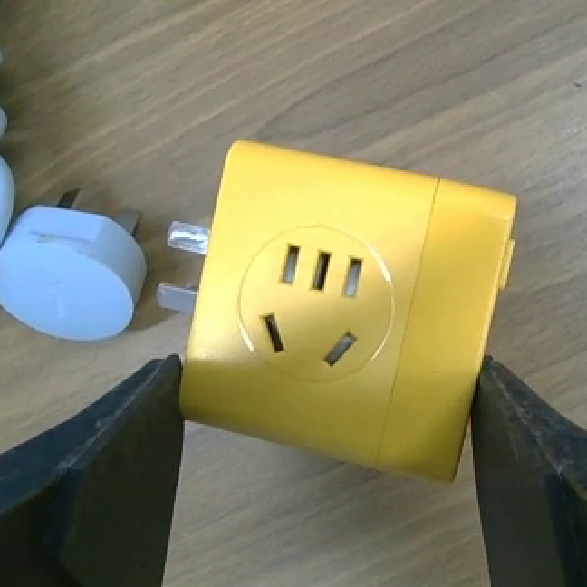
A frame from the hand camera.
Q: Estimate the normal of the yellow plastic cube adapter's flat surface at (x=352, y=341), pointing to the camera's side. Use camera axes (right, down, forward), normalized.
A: [-0.19, 0.00, -0.98]
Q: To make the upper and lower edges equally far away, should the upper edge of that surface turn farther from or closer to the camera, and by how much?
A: Turn it 4 degrees farther from the camera
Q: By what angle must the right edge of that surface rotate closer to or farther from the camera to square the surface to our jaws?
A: Turn it 6 degrees farther from the camera
